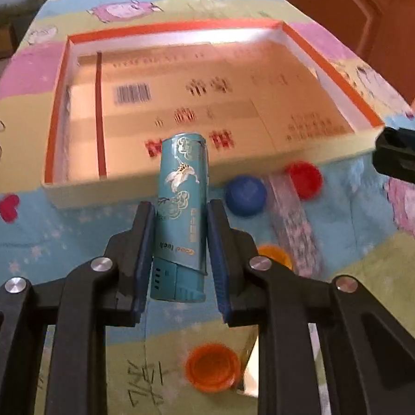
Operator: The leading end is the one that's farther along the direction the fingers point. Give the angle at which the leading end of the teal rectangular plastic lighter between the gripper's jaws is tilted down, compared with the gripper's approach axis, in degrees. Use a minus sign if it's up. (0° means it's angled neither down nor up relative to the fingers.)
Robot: -39
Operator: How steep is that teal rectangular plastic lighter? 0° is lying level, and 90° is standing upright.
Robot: 9 degrees.
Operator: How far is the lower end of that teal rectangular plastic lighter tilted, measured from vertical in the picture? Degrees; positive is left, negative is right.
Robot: 3
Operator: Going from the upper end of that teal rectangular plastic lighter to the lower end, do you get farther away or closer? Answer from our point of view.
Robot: Closer.
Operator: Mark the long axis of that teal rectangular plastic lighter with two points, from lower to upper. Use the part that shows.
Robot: (175,301) and (185,132)
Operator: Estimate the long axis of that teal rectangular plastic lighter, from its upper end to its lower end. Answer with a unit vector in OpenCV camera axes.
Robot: (-0.01, 0.93, -0.36)
